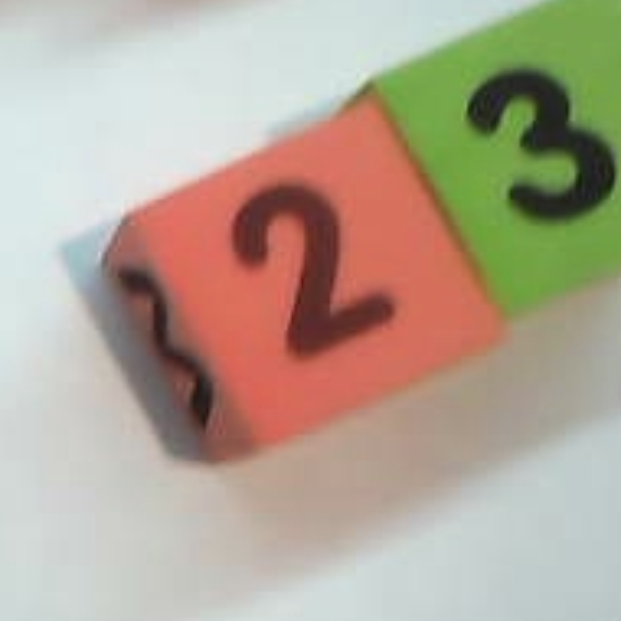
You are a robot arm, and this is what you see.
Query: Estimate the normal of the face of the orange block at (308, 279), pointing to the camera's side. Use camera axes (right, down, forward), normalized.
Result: x=0.23, y=-0.13, z=-0.97
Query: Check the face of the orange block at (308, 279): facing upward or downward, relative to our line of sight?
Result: Upward
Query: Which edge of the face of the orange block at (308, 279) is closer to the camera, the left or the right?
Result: The left edge
